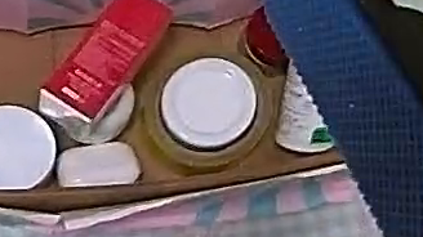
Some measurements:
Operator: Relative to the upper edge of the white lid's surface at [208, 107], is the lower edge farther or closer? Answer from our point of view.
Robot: Closer.
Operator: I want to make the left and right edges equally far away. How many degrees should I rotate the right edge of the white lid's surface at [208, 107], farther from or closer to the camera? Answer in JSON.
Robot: {"turn": "closer", "degrees": 9}
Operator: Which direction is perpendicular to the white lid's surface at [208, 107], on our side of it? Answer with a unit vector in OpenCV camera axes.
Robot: x=0.16, y=-0.29, z=-0.94
